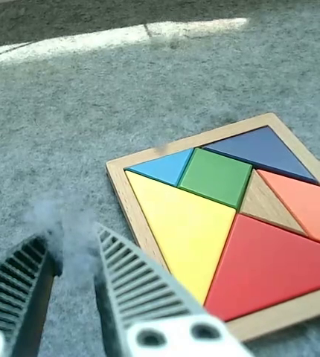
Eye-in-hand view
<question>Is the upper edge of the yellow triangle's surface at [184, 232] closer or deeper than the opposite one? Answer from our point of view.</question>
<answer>Deeper.</answer>
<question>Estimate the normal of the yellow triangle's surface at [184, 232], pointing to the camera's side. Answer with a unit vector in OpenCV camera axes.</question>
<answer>[0.05, -0.58, -0.81]</answer>
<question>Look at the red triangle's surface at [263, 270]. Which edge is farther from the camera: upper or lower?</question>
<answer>Upper.</answer>
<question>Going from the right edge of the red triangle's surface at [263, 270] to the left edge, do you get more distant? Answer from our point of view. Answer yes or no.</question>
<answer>No.</answer>
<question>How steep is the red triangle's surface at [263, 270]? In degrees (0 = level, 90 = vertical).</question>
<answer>1°.</answer>
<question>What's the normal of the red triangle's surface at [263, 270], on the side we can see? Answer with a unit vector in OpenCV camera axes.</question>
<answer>[0.07, -0.58, -0.81]</answer>
